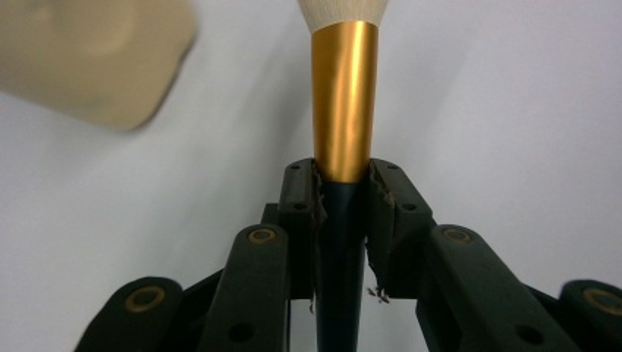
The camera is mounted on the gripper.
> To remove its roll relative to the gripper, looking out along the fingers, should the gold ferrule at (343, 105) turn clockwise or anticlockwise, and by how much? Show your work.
Ends: upper (346, 21); lower (340, 182)
Axis, lower to upper (right, down, forward): [0.01, -0.97, -0.23]
Fingers: [0.00, -0.30, 0.95]
Result: Turn it 1 degree anticlockwise.
